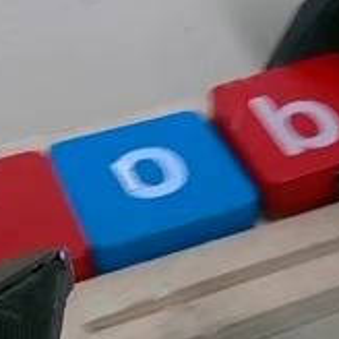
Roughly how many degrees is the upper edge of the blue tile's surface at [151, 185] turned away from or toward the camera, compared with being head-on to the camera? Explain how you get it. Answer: Normal (right, down, forward): x=-0.04, y=-0.77, z=-0.64
Result: away from the camera by 49°
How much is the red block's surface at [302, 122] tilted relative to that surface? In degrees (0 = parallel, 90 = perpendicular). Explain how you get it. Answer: Normal (right, down, forward): x=-0.08, y=-0.72, z=-0.69
Other normal: x=-0.04, y=-0.77, z=-0.64
Result: 4°
